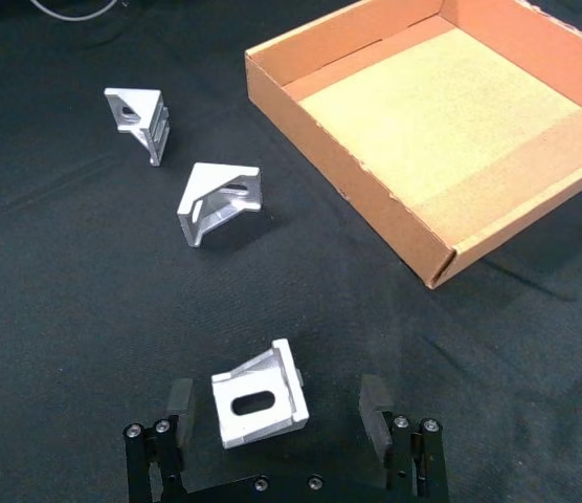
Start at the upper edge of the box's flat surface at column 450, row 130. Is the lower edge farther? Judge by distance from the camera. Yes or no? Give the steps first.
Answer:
Normal (right, down, forward): x=0.06, y=-0.50, z=-0.87
Result: No.
